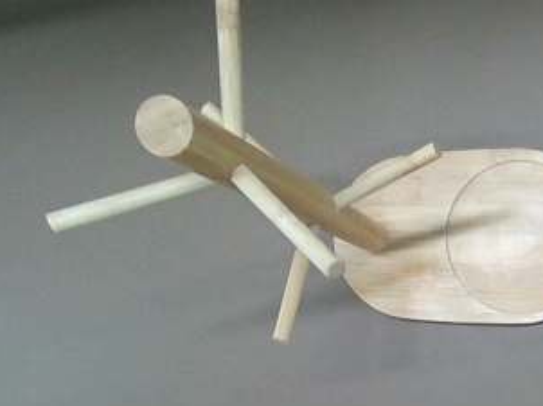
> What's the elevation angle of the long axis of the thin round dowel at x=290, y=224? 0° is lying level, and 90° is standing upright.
18 degrees.
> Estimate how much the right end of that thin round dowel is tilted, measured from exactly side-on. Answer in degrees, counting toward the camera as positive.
41
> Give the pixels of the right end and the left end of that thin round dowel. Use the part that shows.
x=340, y=274 and x=235, y=170
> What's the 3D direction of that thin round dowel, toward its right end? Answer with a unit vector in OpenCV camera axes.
x=0.52, y=0.52, z=-0.68
